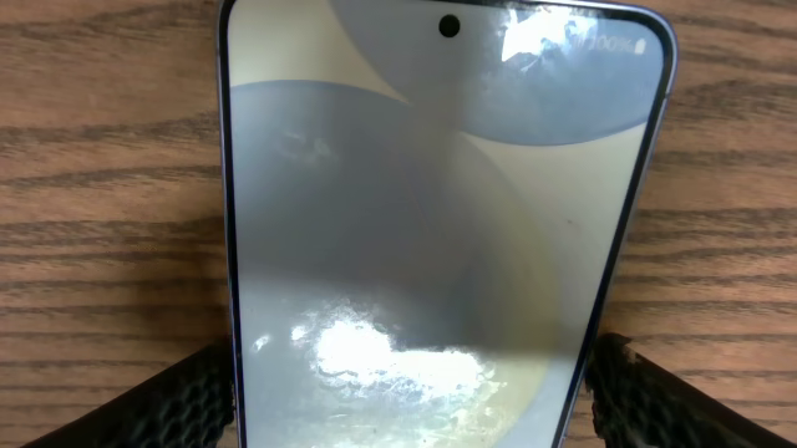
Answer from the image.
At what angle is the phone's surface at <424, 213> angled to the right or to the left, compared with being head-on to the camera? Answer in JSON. {"direction": "right", "degrees": 3}
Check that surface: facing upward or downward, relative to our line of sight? down
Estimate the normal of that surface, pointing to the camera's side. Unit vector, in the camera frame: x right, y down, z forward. (0.00, 0.32, -0.95)
